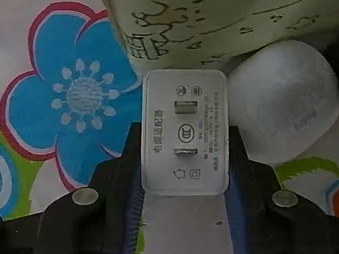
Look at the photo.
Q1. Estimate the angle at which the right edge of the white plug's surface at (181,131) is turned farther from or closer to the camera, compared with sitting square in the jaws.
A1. closer to the camera by 1 deg

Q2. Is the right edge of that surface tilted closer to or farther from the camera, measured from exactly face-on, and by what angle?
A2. closer to the camera by 1 deg

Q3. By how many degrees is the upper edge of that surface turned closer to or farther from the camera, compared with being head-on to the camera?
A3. farther from the camera by 4 deg

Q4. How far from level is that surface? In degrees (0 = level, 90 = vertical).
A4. 1 deg

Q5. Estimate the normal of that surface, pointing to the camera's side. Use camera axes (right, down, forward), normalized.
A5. x=-0.04, y=-0.09, z=-1.00

